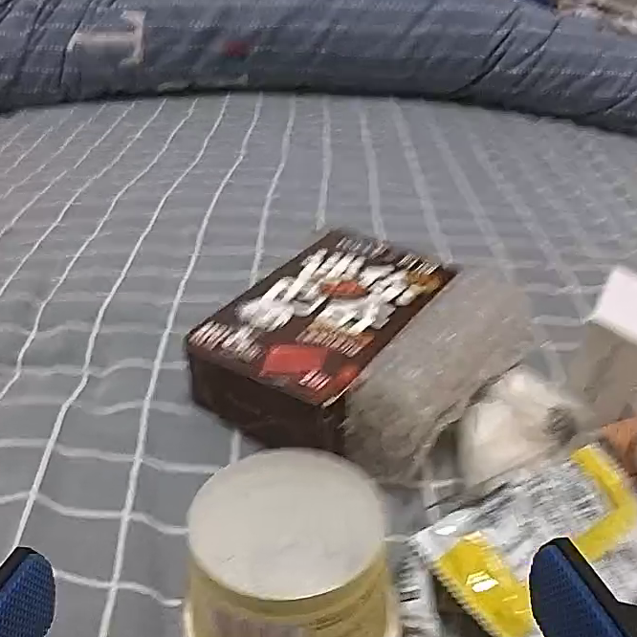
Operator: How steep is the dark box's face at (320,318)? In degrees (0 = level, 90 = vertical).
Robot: 2 degrees.
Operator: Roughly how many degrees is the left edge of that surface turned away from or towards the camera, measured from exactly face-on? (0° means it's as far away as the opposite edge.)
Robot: 0 degrees.
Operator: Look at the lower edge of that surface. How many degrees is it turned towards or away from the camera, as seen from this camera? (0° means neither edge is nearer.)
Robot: Towards the camera by 56 degrees.
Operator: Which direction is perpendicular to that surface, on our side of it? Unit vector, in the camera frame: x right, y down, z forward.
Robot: [0.00, -0.83, -0.56]
